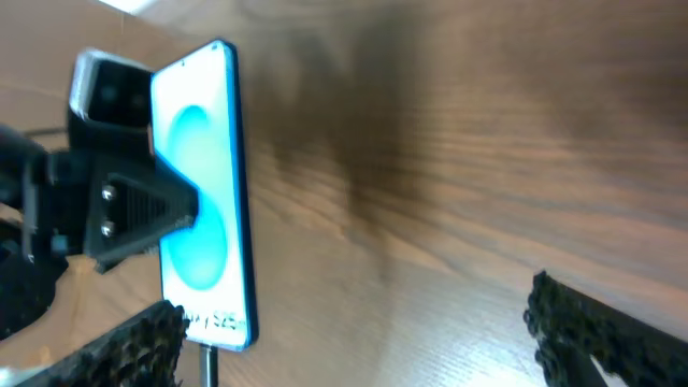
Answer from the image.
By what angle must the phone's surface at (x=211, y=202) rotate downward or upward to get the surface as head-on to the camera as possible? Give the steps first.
Normal (right, down, forward): [-0.55, 0.01, -0.84]
Result: Turn it 2° upward.
